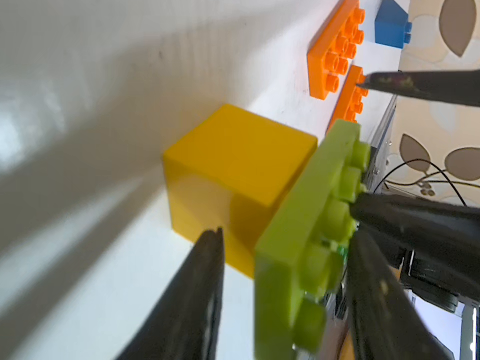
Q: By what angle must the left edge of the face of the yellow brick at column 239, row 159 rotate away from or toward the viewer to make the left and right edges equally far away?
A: Turn it toward the viewer by 7°.
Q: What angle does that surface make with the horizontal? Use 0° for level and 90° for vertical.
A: 88°.
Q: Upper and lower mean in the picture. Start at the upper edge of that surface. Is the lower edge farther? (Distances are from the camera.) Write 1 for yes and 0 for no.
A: 0
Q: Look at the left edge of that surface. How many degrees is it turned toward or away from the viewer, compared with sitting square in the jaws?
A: 0°.
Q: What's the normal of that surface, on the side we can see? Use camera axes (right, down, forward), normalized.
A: (-0.08, -0.69, -0.72)
